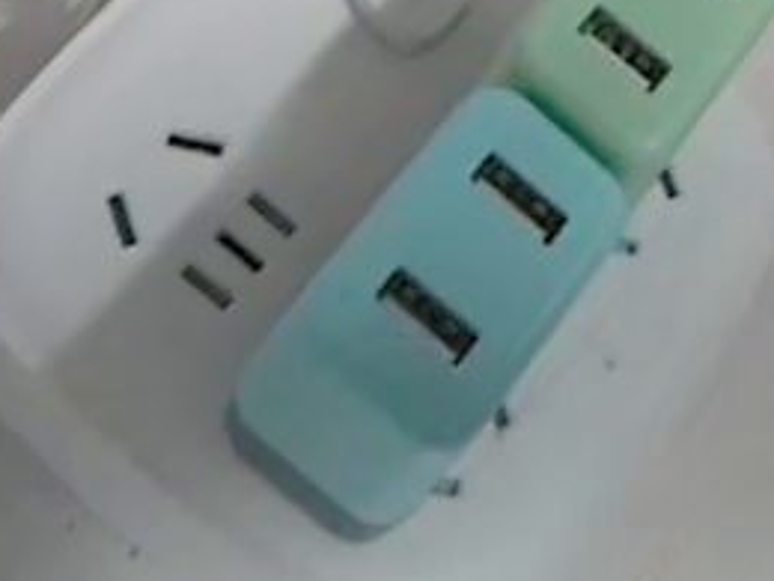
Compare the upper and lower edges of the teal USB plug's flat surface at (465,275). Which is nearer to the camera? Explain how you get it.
Normal (right, down, forward): [0.22, -0.28, -0.93]
Result: Lower
